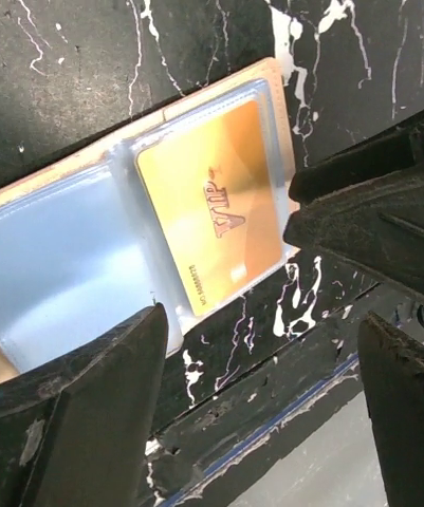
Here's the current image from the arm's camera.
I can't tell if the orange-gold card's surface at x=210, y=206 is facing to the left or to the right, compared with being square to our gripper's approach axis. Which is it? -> To the right
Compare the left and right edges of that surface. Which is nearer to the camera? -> The left edge
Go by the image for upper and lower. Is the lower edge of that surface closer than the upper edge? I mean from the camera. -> Nope
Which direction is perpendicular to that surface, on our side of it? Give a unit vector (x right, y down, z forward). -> [0.57, 0.43, -0.70]
